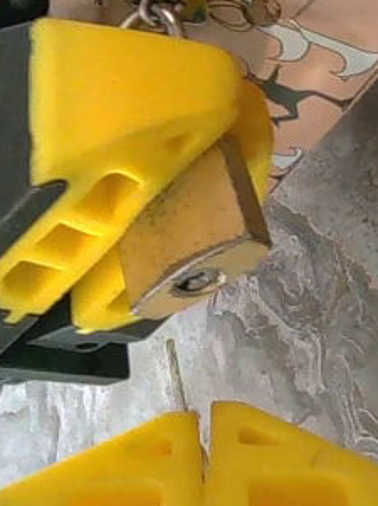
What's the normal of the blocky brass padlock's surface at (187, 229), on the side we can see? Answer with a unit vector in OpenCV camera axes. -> (-0.59, -0.25, -0.77)
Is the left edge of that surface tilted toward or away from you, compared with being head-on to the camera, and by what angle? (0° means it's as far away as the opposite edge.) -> 38 degrees away.
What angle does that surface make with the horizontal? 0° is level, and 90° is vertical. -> 24 degrees.
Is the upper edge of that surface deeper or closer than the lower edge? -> Deeper.
